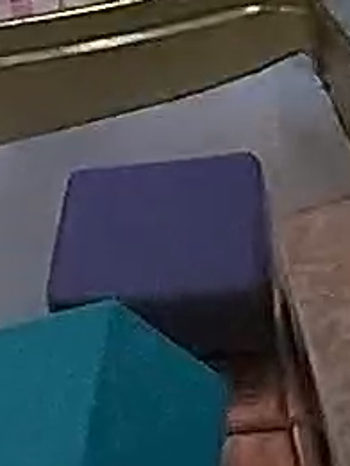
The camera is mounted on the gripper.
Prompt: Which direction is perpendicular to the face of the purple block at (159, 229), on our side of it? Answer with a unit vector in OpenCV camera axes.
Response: (-0.17, -0.68, -0.71)

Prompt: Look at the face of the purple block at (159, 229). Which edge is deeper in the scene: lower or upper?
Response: upper

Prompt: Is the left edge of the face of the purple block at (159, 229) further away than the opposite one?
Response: yes

